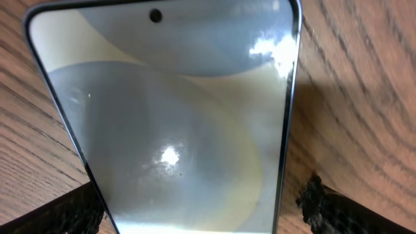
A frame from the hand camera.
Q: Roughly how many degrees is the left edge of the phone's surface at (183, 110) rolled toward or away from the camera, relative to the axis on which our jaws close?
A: 1° toward the camera
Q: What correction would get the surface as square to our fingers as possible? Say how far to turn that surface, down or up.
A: 0°
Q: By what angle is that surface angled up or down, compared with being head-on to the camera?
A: 25° down
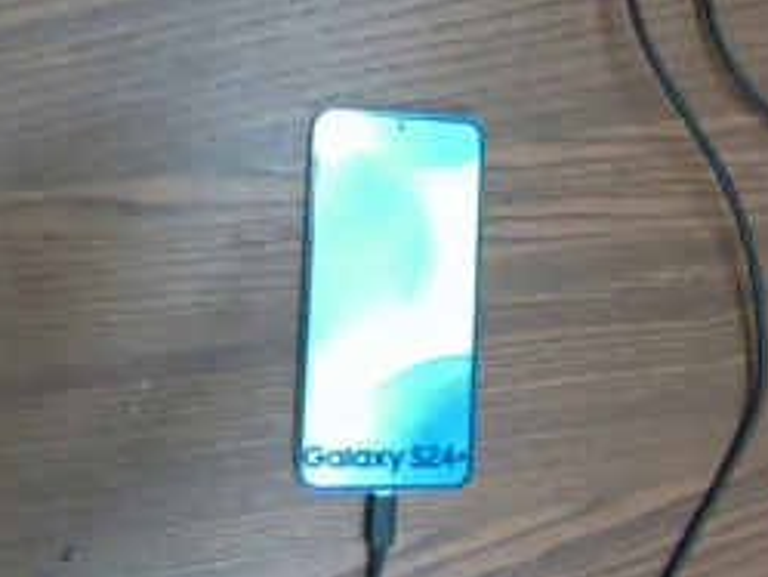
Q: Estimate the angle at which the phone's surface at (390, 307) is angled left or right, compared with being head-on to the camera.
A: 12° right
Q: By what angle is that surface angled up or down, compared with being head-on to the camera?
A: 7° down
